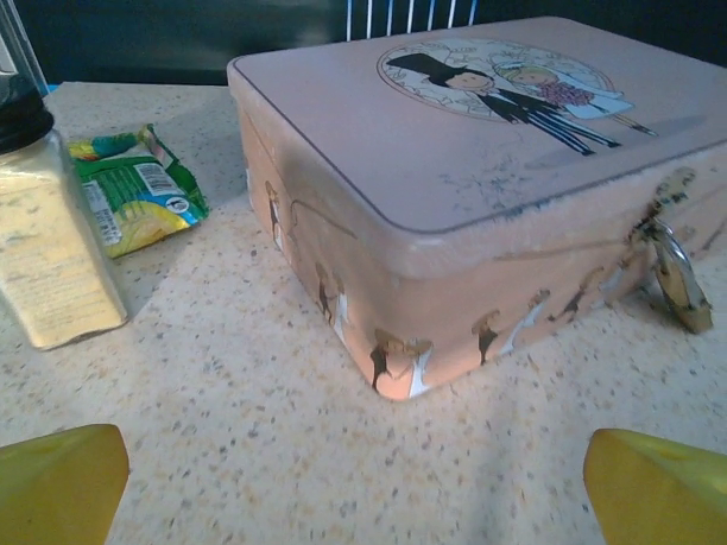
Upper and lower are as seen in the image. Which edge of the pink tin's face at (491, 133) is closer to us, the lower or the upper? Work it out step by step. Normal (right, down, forward): (0.05, -0.74, -0.67)
Result: The lower edge
